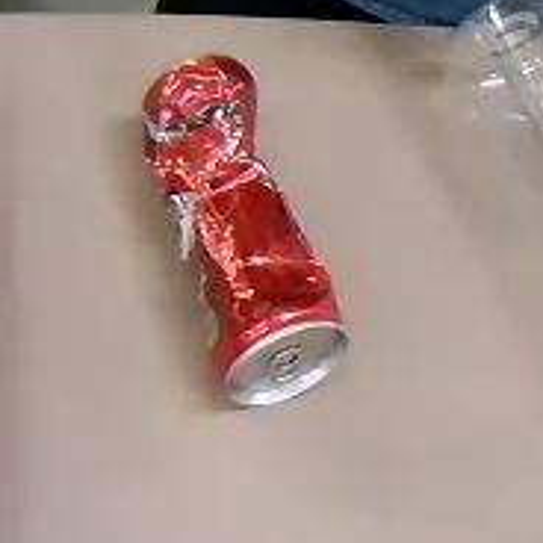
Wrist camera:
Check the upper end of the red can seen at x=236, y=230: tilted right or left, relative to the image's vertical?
left
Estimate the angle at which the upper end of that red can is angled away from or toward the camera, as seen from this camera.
29° away
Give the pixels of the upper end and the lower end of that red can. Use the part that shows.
x=177, y=68 and x=305, y=389
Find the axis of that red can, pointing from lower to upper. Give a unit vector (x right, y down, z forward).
(-0.38, -0.82, 0.43)
